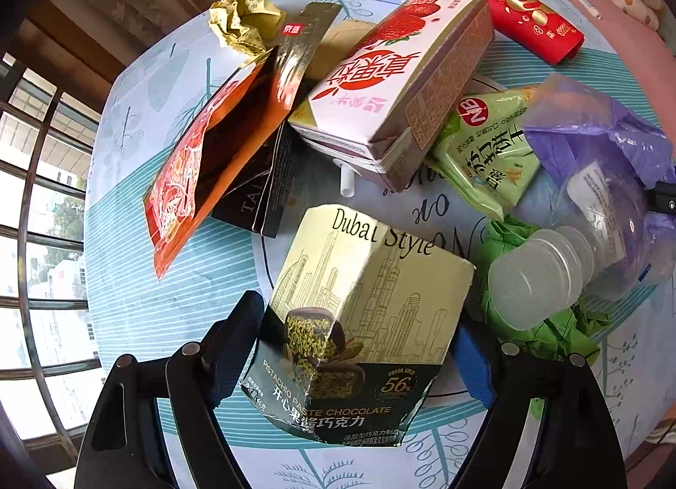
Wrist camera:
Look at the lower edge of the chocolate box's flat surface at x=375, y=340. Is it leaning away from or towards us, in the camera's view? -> Away from us.
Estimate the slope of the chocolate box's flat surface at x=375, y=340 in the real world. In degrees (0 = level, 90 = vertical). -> 30 degrees.
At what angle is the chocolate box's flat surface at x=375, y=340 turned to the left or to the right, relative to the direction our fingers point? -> To the right by 19 degrees.
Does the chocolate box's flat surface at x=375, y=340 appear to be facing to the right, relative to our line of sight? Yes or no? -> Yes.
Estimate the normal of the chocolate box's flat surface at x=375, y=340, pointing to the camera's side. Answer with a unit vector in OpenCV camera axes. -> [0.29, 0.11, -0.95]
